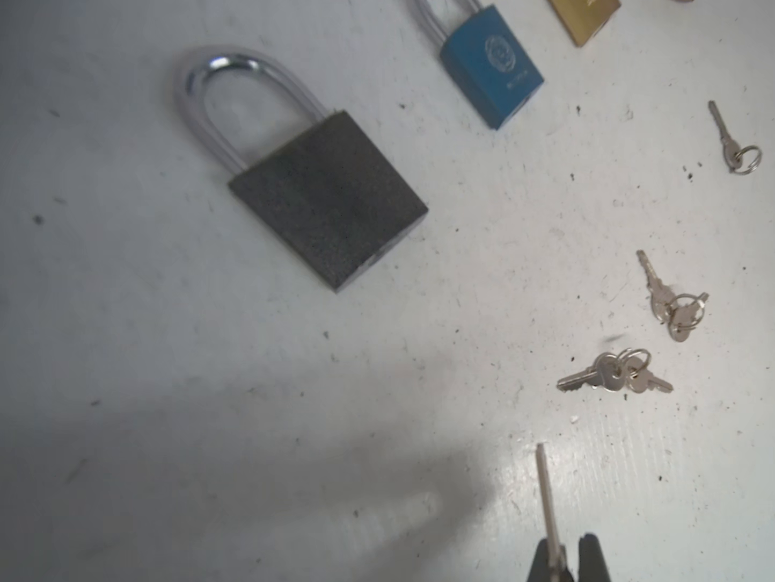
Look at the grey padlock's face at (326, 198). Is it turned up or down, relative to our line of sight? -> Up
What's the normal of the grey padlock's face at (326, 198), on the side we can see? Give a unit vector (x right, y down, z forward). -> x=0.12, y=-0.24, z=-0.96
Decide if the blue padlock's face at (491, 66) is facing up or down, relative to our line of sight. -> Up
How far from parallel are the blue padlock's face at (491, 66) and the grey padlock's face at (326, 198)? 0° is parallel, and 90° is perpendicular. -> 7 deg
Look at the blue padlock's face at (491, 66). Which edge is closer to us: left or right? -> Left
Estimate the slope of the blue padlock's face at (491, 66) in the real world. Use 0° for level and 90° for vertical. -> 3 deg
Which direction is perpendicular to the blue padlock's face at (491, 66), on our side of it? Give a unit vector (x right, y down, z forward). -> x=0.08, y=-0.14, z=-0.99
